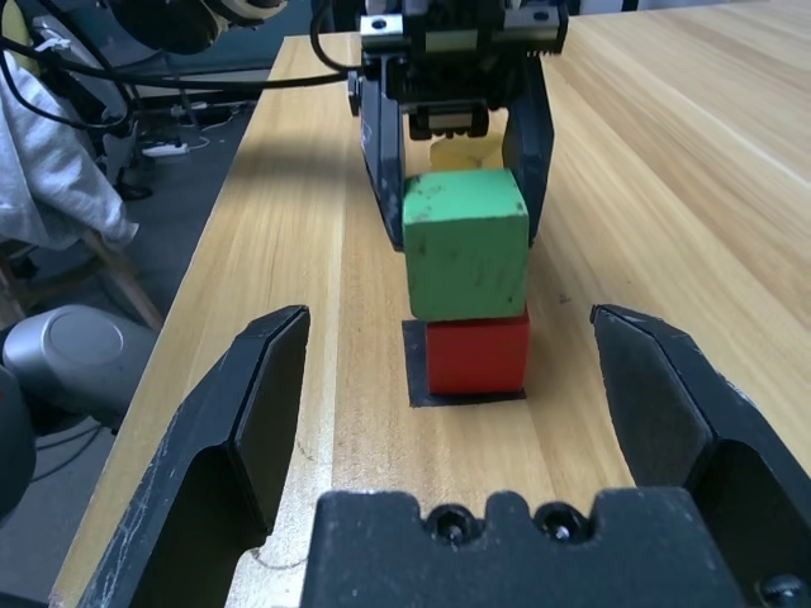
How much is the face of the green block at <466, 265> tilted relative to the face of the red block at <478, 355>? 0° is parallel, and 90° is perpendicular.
1°

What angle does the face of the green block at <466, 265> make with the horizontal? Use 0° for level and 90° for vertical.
85°

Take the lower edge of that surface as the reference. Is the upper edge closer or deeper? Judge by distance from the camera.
closer

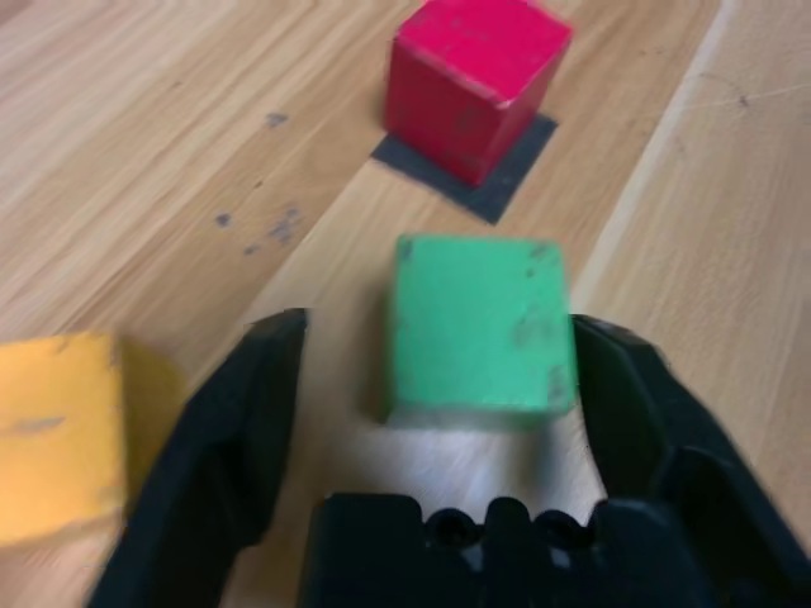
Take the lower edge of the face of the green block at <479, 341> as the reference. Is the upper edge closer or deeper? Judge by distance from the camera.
deeper

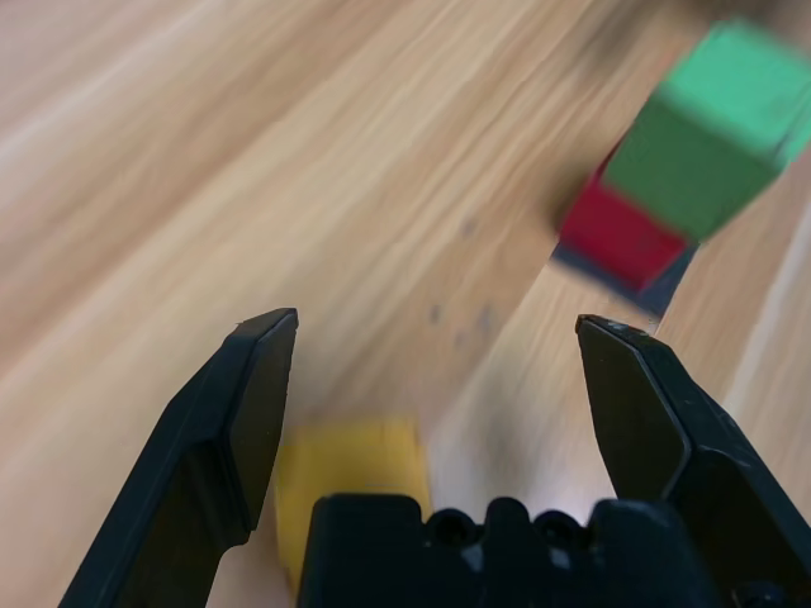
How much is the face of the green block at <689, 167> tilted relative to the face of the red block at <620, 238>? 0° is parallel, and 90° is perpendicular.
2°

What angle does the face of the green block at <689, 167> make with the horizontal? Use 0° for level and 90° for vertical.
87°

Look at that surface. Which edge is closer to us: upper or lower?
upper

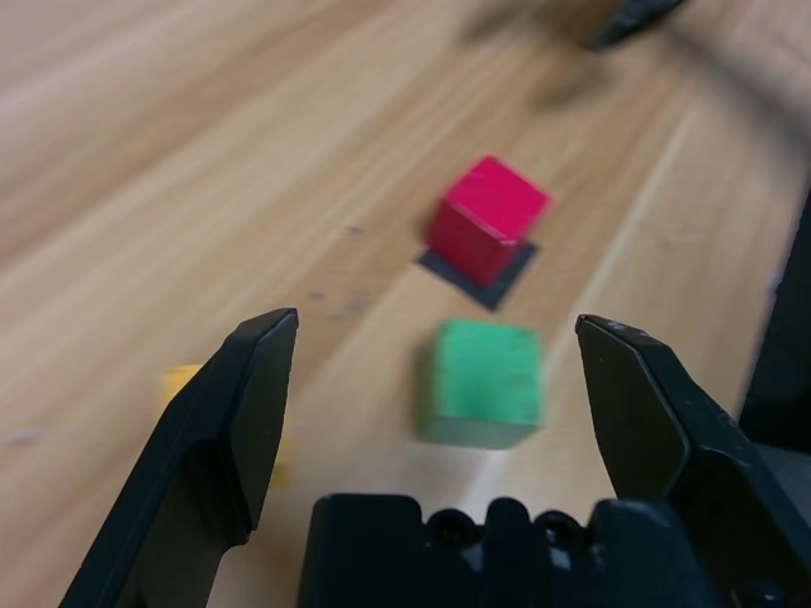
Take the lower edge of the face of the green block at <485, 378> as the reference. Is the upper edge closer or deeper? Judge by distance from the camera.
deeper

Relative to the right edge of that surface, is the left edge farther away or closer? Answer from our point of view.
closer

